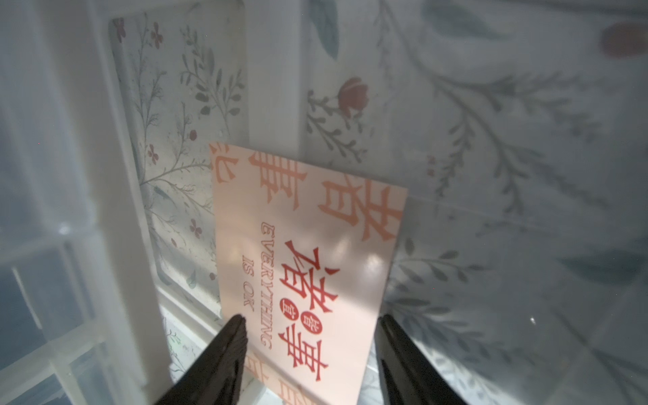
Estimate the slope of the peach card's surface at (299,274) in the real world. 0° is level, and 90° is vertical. 2 deg
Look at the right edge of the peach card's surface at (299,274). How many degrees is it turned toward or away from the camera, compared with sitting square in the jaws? Toward by 29 deg
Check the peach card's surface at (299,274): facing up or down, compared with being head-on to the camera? Down
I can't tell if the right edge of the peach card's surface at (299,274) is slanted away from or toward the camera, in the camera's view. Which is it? Toward
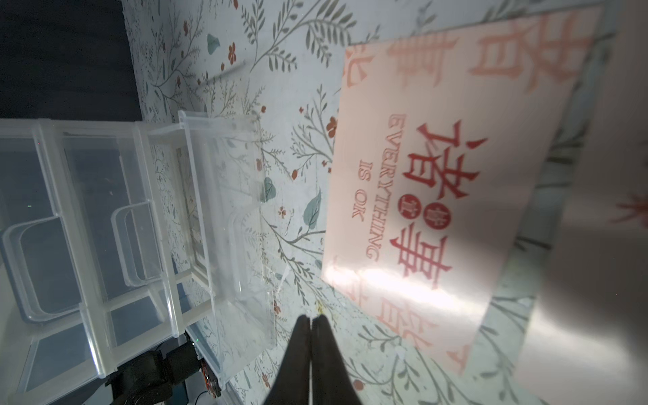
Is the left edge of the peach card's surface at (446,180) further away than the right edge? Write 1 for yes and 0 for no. 1
